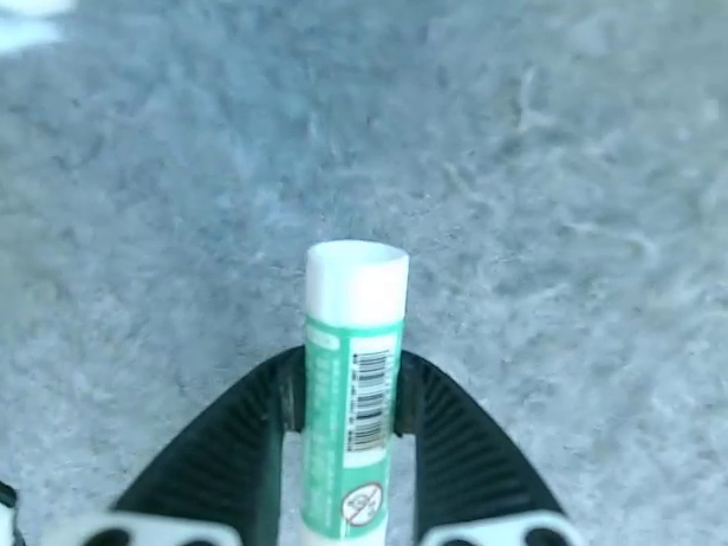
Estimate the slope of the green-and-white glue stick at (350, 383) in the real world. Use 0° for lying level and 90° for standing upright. 12 deg
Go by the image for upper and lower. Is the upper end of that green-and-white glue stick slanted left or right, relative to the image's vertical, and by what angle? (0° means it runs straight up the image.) right by 1 deg
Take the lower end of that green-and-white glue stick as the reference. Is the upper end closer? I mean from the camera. yep
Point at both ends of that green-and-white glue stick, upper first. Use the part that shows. (353, 240) and (347, 545)
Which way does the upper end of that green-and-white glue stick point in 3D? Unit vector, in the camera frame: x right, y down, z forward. [0.02, -0.98, -0.21]
